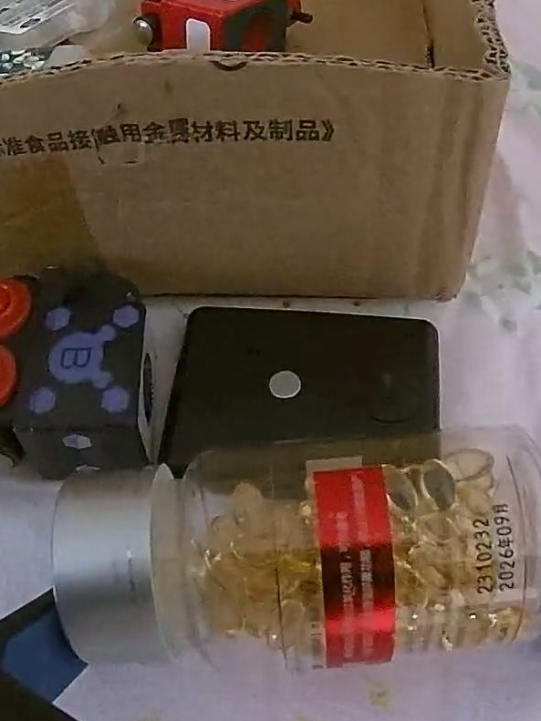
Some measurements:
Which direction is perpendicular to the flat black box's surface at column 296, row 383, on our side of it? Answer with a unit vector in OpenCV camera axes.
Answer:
x=-0.04, y=-0.54, z=-0.84
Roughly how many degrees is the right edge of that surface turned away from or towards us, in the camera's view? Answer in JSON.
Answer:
{"direction": "none", "degrees": 0}
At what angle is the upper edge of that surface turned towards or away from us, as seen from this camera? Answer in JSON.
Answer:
{"direction": "away", "degrees": 31}
